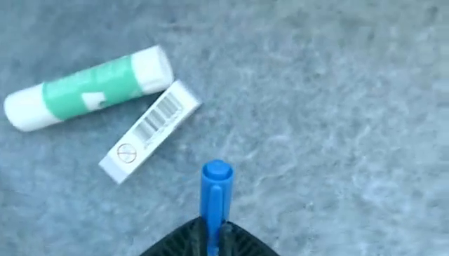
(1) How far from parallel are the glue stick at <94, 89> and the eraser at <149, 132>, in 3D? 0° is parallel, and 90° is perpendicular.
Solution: 27°
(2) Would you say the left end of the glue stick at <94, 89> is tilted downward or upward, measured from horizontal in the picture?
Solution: downward
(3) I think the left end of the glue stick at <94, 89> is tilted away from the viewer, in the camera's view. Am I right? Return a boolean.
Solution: true
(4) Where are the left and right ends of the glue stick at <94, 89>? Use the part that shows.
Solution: <8, 119> and <169, 63>
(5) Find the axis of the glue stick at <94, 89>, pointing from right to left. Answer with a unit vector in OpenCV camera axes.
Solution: x=-0.95, y=0.29, z=0.13
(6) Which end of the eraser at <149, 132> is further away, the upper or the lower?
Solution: the lower end
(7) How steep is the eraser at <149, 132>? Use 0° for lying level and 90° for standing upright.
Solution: 0°
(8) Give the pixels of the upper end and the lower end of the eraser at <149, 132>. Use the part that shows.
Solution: <188, 89> and <108, 176>
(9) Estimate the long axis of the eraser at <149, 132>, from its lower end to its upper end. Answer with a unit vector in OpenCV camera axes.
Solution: x=0.70, y=-0.69, z=-0.19
